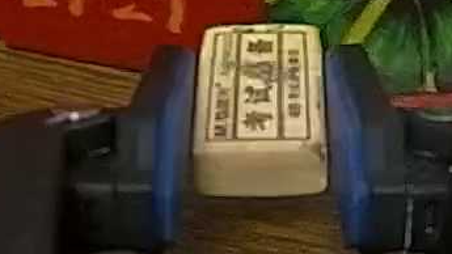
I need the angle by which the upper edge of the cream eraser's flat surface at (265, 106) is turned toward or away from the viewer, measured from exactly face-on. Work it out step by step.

Normal (right, down, forward): x=-0.06, y=-0.74, z=-0.67
Result: Away by 49 degrees

